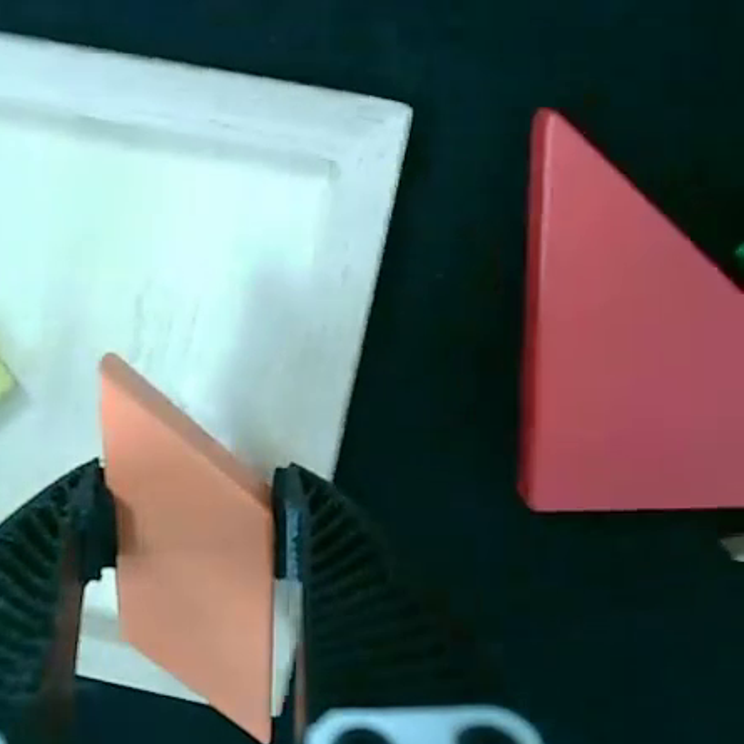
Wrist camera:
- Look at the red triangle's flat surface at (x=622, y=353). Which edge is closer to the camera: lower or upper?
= Upper.
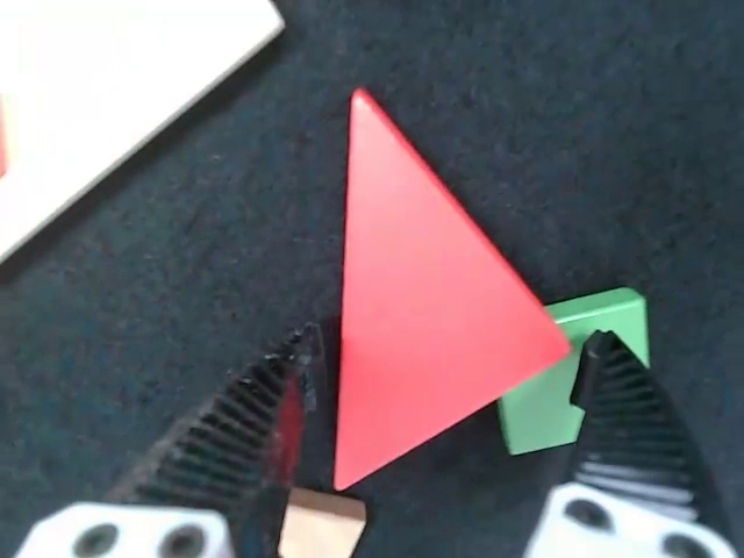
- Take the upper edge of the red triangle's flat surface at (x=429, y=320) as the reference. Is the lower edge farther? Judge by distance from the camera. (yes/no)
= Yes.
